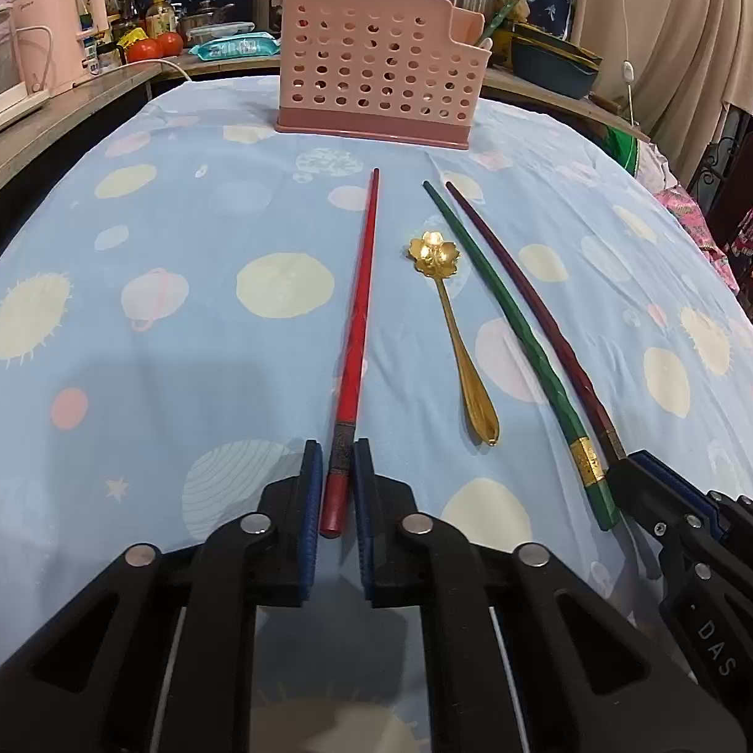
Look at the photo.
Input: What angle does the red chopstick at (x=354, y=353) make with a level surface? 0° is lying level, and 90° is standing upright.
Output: 1 deg
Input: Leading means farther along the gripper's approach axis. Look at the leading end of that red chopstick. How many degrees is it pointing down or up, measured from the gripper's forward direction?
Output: Up by 37 deg
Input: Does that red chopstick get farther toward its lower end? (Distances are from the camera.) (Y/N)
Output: N
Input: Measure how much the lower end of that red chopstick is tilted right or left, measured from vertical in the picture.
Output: Left by 7 deg
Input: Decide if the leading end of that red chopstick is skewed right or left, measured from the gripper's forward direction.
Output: Right
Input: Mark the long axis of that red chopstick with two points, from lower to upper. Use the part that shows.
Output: (x=329, y=537) and (x=376, y=168)
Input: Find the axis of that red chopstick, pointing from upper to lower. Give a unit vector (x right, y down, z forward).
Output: [-0.07, 0.82, -0.56]
